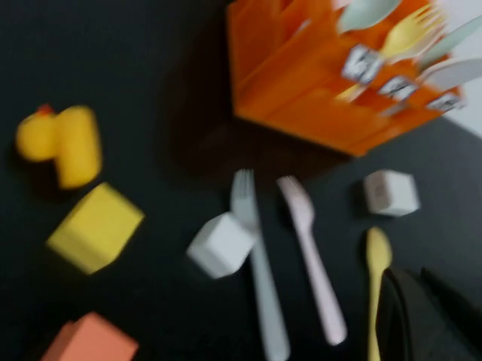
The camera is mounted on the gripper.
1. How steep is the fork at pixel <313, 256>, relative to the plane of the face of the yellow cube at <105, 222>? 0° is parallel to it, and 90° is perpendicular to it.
2°
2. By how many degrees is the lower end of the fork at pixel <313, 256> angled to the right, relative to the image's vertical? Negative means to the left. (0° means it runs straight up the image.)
15
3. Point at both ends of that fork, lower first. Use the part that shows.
<337, 344> and <291, 175>
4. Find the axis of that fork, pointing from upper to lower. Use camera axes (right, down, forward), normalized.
[0.23, 0.94, -0.24]
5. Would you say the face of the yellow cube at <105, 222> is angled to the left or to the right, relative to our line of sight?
to the right
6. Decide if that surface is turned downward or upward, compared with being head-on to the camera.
upward
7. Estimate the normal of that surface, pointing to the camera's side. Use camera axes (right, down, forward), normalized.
[0.61, -0.37, -0.71]
